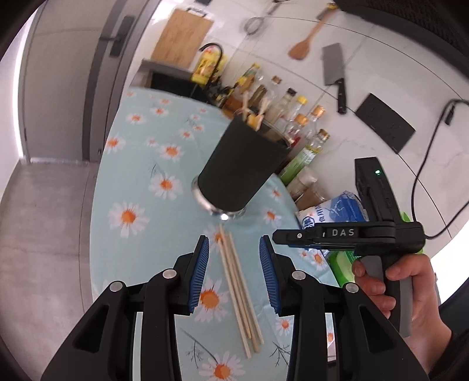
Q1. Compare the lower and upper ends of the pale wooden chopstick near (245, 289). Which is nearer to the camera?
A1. Lower.

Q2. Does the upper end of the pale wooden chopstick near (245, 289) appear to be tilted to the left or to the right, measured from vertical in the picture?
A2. Left.

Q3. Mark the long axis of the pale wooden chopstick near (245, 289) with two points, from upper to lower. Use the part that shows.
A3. (229, 232) and (262, 344)

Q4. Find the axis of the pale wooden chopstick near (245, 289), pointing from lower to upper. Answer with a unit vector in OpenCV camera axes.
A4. x=-0.25, y=-0.73, z=0.64

